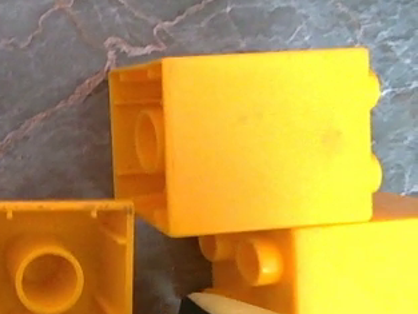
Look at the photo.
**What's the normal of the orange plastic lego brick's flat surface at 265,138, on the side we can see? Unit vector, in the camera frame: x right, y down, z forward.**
(0.43, 0.09, -0.90)

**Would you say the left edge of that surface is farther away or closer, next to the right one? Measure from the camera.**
Closer

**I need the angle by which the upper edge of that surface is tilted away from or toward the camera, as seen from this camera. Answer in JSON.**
{"direction": "toward", "degrees": 4}

